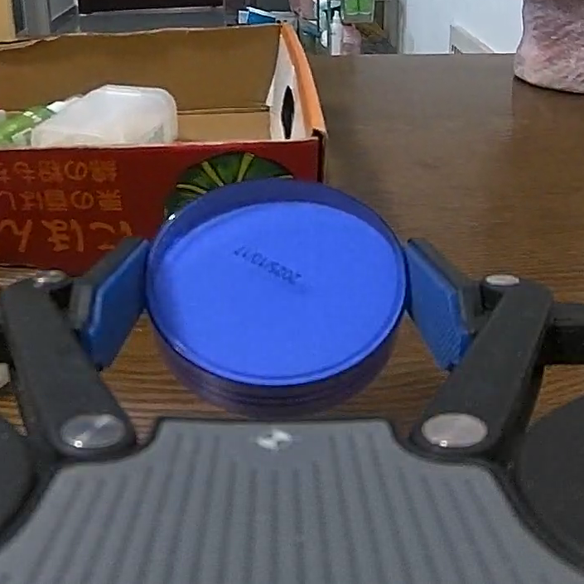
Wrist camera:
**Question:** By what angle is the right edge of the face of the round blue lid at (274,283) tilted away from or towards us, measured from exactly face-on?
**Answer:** 0°

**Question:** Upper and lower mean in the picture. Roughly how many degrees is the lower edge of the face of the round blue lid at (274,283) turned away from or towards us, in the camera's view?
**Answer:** towards us by 39°

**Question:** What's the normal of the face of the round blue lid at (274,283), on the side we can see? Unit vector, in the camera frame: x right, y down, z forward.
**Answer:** x=0.02, y=-0.62, z=-0.79

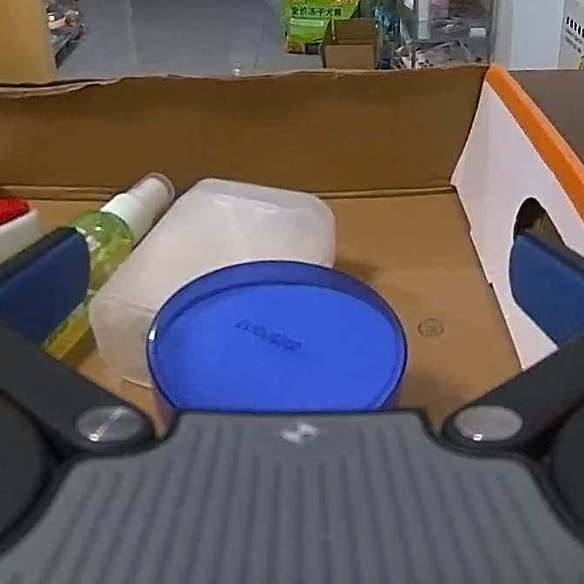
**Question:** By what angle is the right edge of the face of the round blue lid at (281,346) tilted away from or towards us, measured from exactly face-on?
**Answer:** towards us by 1°

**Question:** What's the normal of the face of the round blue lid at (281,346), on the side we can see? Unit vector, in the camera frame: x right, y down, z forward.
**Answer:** x=-0.01, y=-0.73, z=-0.68

